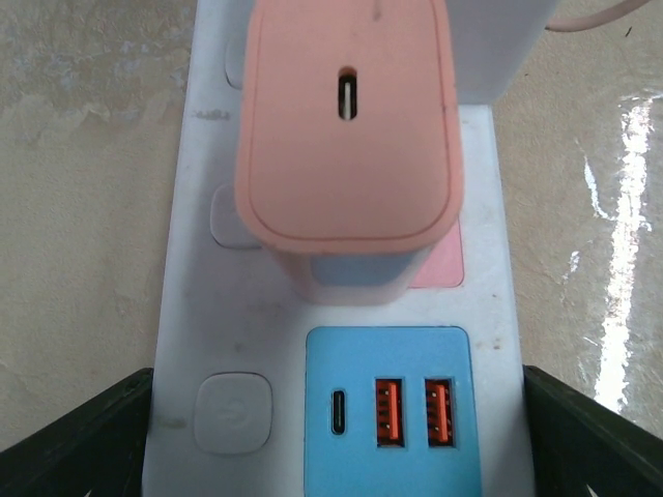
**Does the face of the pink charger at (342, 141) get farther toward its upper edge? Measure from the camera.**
yep

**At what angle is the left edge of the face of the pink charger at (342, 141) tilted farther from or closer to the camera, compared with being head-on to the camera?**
farther from the camera by 2 deg

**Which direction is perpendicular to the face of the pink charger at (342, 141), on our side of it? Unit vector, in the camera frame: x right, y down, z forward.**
[-0.05, -0.26, -0.96]

